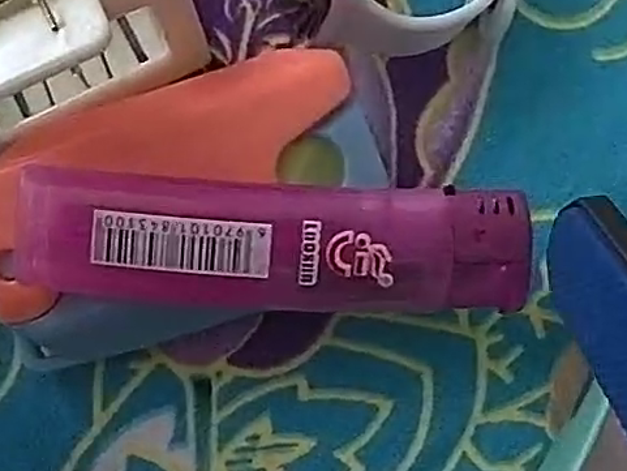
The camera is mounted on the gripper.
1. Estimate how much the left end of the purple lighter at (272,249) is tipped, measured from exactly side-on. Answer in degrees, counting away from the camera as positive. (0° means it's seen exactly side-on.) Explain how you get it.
Ends: left (13,224); right (532,254)
Axis, right to left (right, down, forward): [-0.99, -0.06, -0.13]
Result: -5
